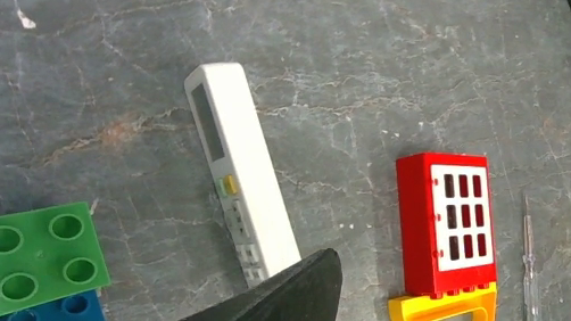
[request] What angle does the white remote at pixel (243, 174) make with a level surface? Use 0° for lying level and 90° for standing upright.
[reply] 0°
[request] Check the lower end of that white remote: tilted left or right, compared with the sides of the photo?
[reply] Right
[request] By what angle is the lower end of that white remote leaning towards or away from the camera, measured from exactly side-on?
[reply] Towards the camera by 3°
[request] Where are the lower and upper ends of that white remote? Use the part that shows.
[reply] (273, 279) and (211, 63)
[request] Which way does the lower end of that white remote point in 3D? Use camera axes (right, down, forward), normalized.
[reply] (0.24, 0.97, -0.06)
